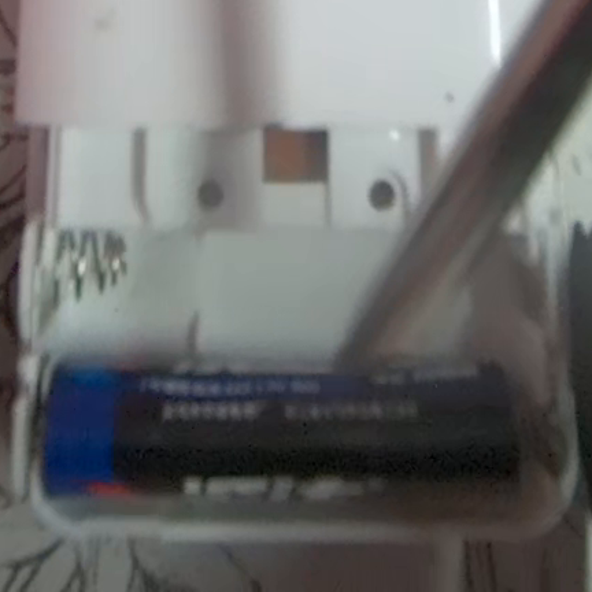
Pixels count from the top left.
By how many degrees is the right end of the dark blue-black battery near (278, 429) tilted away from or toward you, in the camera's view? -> 1° toward
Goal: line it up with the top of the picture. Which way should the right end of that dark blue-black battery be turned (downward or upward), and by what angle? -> 0°
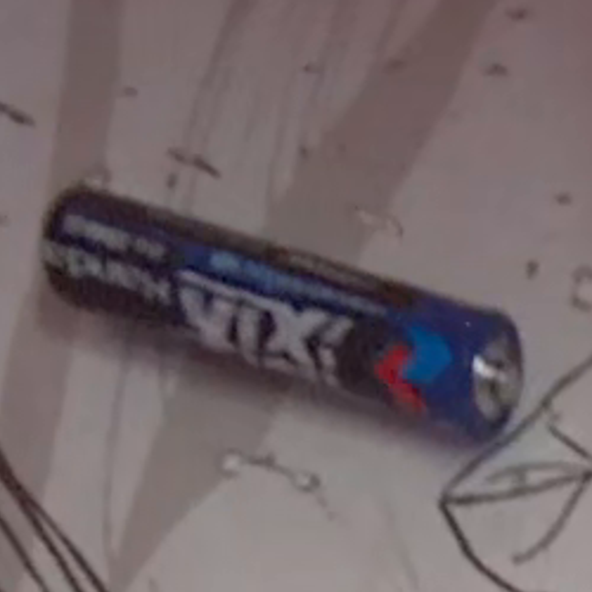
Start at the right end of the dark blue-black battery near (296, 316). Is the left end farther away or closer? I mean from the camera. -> farther away
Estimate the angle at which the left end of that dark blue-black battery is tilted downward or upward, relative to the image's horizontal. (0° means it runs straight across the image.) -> 18° up
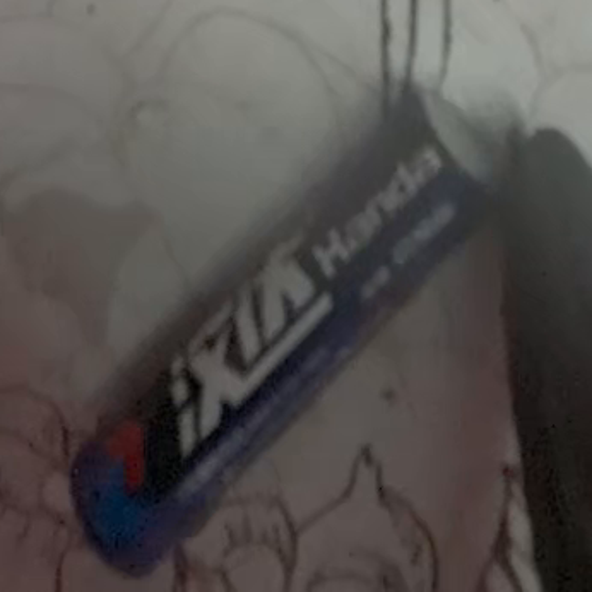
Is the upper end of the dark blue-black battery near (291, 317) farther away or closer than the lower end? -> closer
